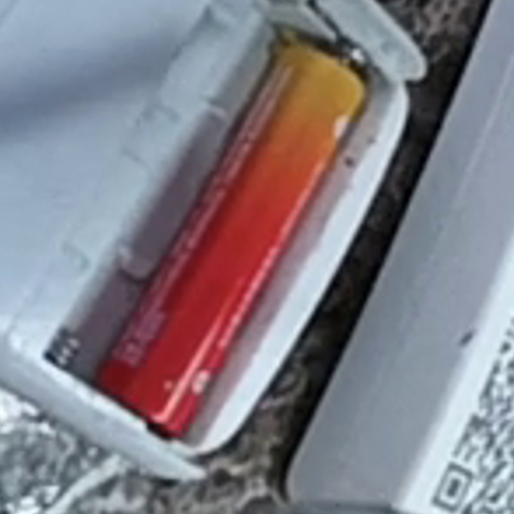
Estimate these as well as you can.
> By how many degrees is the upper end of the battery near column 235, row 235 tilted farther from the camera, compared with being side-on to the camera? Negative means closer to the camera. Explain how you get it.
Ends: upper column 336, row 54; lower column 129, row 414
Axis, lower to upper (right, down, forward): (0.48, -0.86, 0.18)
Result: 11
